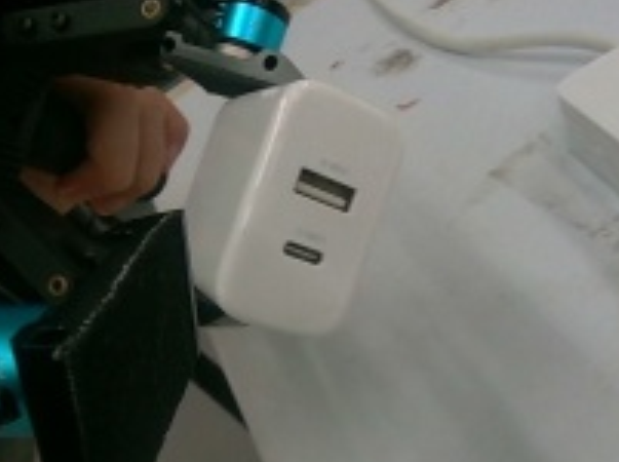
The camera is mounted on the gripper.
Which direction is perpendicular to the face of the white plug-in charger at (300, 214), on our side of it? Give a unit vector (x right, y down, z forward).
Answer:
[0.25, 0.07, -0.97]
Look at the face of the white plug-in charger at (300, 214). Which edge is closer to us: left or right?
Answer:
The left edge.
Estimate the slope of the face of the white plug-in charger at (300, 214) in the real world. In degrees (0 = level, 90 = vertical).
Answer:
69 degrees.
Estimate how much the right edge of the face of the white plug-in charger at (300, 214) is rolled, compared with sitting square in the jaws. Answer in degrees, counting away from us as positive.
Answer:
19
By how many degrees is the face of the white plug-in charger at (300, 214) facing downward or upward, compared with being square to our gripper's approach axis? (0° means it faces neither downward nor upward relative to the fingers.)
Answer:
Upward by 8 degrees.
